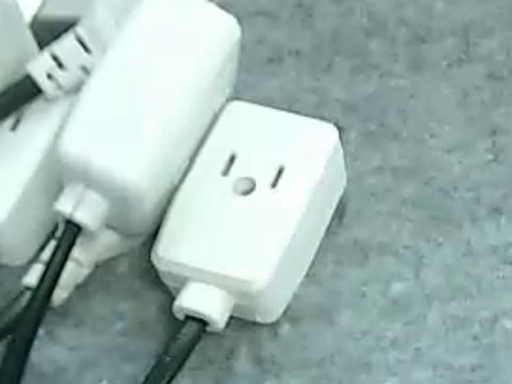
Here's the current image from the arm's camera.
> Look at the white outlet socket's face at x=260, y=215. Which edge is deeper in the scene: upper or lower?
The upper edge
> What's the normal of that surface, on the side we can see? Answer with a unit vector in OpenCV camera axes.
(-0.07, -0.55, -0.83)
